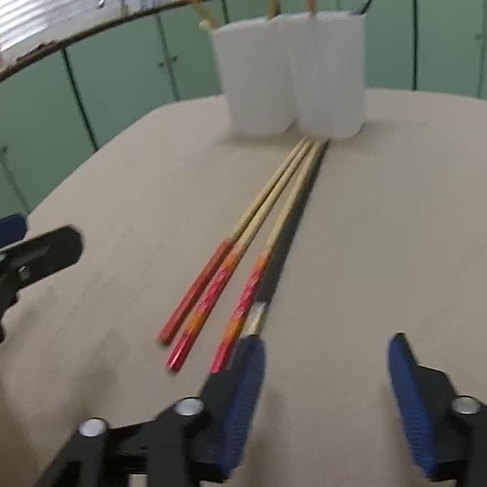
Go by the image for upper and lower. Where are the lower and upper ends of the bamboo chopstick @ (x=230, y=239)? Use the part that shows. (x=161, y=344) and (x=306, y=139)
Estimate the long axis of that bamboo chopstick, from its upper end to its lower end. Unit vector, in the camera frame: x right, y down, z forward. [-0.43, 0.64, -0.63]
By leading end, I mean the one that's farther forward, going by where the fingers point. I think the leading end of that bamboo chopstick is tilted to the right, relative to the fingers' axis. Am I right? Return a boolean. true
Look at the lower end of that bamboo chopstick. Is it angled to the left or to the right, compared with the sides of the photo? left
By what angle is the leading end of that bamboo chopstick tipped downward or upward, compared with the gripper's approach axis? up by 29°
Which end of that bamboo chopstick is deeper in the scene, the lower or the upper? upper
